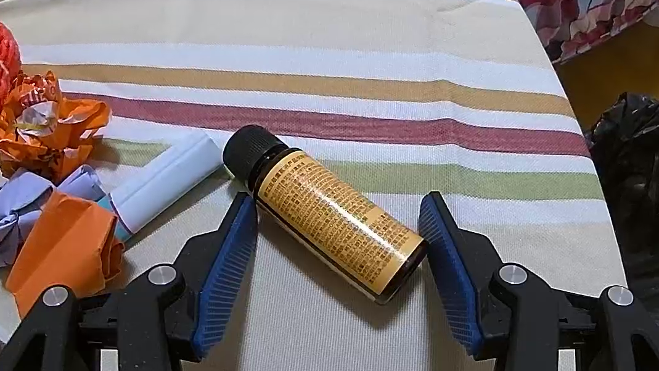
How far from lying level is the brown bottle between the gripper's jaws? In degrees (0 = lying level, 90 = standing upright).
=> 0 degrees.
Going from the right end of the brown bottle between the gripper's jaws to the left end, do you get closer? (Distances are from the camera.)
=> No.
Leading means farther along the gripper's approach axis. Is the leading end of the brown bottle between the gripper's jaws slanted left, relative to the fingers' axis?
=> Yes.
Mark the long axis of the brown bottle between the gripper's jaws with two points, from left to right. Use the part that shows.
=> (233, 134) and (407, 279)
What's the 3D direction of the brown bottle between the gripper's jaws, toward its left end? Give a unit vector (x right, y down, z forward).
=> (-0.73, -0.59, 0.33)
